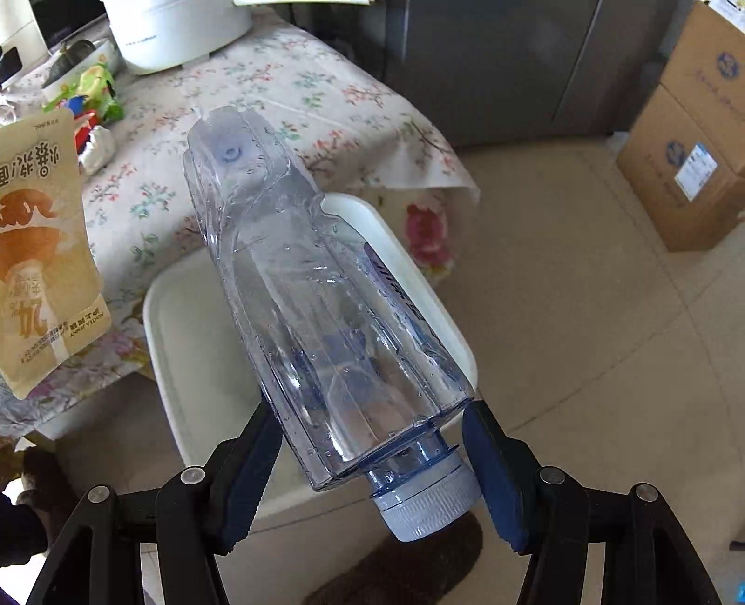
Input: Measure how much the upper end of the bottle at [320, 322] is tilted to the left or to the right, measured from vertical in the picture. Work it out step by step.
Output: Ends: upper [210, 112]; lower [447, 524]
Result: 30 degrees left.
